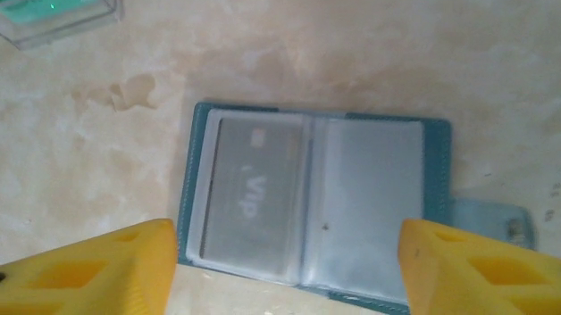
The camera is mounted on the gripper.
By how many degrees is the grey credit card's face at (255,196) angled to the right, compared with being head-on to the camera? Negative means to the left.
-18
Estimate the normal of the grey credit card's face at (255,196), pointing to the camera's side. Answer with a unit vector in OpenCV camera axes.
(-0.24, -0.04, -0.97)
